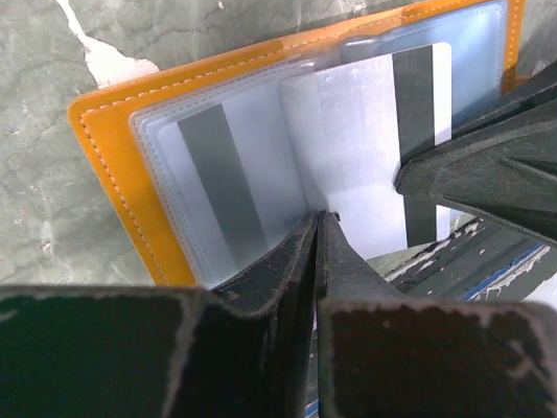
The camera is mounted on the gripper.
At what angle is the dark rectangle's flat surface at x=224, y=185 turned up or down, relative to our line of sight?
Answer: down by 29 degrees
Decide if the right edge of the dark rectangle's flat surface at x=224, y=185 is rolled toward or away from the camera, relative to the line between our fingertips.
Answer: away from the camera
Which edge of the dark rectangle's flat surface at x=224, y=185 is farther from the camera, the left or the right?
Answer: the right edge
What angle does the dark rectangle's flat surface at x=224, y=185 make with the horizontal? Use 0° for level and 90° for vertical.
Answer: 2 degrees
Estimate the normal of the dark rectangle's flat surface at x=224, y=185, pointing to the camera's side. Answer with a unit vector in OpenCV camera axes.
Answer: x=0.39, y=0.50, z=-0.77
